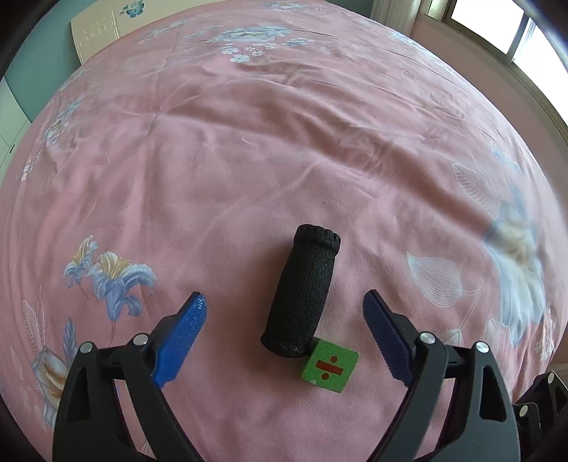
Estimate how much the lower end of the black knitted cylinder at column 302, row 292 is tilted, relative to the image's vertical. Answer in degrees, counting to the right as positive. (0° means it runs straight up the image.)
-17
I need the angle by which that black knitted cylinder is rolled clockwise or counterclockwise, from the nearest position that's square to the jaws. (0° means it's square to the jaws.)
Clockwise by 20°
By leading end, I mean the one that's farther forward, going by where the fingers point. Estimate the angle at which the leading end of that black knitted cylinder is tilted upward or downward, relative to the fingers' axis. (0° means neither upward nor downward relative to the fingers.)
Upward by 58°
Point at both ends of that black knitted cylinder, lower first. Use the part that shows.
column 281, row 356 and column 321, row 227
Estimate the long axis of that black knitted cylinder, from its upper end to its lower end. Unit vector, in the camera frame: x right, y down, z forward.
x=-0.30, y=0.91, z=-0.29
